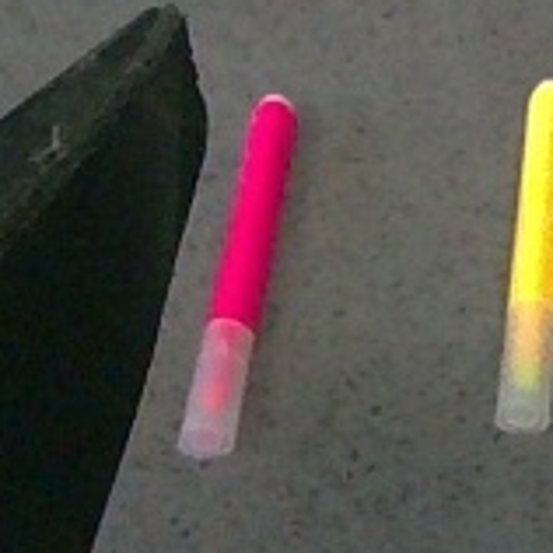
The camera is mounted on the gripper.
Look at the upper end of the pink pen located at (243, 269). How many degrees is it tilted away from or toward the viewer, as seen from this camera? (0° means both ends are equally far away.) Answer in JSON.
{"direction": "away", "degrees": 37}
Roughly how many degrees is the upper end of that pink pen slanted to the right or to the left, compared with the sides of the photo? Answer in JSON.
{"direction": "right", "degrees": 12}
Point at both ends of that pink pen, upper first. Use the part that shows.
(281, 96) and (202, 458)
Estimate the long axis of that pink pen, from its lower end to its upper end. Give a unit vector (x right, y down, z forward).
(0.13, -0.80, 0.59)
